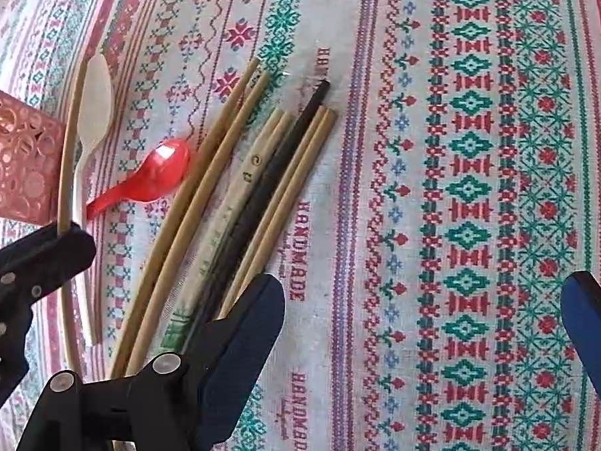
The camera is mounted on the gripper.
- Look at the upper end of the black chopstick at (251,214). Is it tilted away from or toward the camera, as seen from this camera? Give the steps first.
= Ends: upper (327,80); lower (187,352)
Axis, lower to upper (right, down, forward): [0.48, -0.88, -0.09]
Result: toward the camera
